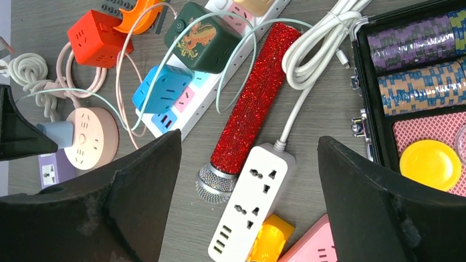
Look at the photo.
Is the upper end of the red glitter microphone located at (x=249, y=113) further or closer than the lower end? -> Closer.
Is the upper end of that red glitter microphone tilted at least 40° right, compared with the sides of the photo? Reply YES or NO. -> NO
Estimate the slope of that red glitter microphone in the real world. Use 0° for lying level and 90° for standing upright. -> 2°.
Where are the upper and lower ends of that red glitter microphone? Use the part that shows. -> (x=288, y=25) and (x=210, y=203)
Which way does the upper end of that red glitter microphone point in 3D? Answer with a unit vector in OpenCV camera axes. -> (0.38, -0.89, -0.25)
